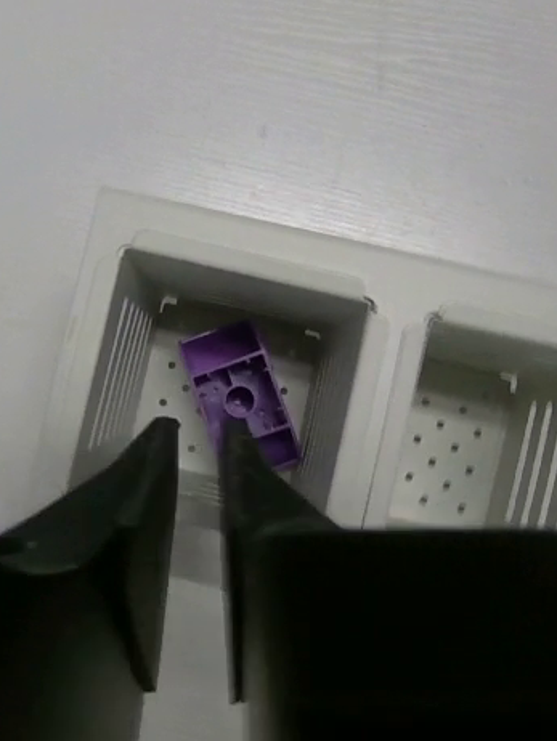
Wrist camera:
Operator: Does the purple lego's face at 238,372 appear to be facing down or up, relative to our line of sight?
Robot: up
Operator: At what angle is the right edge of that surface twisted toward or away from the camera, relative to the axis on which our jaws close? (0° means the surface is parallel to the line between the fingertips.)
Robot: 4 degrees toward the camera
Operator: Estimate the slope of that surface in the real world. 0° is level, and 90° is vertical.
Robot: 11 degrees
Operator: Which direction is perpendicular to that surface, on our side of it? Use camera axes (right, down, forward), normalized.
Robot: (0.01, -0.20, -0.98)
